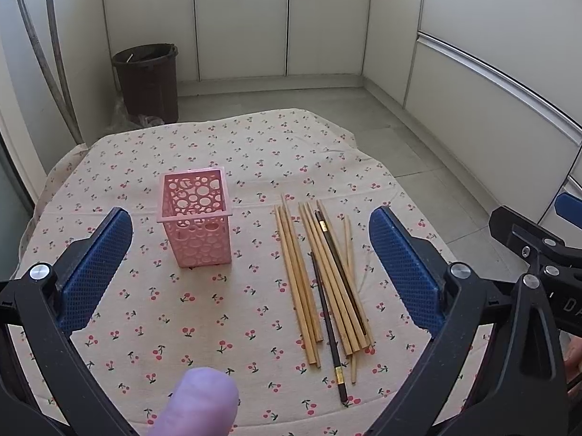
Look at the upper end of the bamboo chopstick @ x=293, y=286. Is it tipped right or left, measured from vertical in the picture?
left
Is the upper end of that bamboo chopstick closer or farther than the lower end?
farther
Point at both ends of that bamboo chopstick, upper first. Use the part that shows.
x=275, y=206 and x=312, y=364
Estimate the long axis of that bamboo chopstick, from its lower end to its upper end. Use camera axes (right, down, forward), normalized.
x=-0.21, y=-0.74, z=0.64
